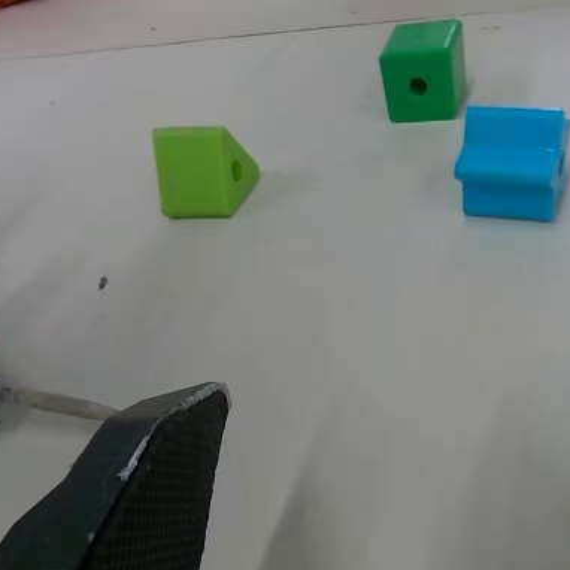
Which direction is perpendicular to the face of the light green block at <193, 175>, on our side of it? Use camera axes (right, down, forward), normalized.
x=-0.39, y=0.22, z=-0.89
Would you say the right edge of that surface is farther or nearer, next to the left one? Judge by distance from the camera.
Nearer.
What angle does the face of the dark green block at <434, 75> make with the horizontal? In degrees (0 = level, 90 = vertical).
86°.
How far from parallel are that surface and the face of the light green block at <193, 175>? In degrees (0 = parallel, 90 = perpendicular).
25°.
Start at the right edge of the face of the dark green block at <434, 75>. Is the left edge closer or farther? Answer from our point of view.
Farther.
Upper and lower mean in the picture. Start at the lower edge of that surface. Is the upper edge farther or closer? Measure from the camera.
Closer.
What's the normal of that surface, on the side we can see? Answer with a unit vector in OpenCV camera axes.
x=-0.33, y=0.61, z=-0.72
